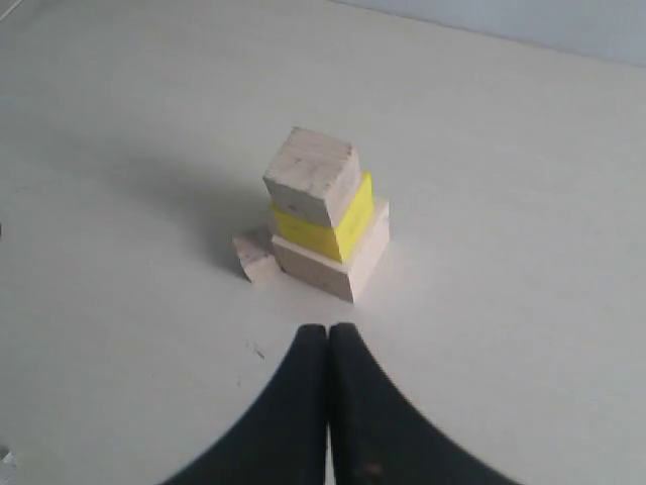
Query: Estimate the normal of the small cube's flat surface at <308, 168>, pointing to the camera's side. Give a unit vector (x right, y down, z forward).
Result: x=-0.17, y=-0.43, z=-0.89
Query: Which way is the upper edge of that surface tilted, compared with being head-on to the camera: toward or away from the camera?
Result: Away from the camera
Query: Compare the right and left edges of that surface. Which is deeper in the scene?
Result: The left edge
